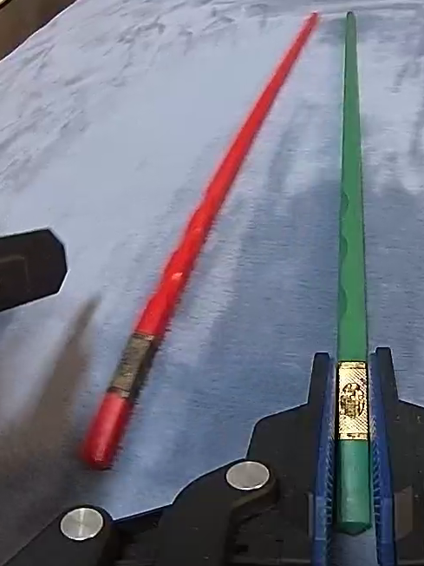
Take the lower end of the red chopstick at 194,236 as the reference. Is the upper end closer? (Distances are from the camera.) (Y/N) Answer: N
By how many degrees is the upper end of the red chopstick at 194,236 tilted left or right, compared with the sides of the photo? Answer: right by 26°
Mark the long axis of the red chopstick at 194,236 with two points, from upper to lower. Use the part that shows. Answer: 317,13 and 93,468
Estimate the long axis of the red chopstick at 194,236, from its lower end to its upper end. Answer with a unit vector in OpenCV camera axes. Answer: x=0.34, y=-0.79, z=0.51
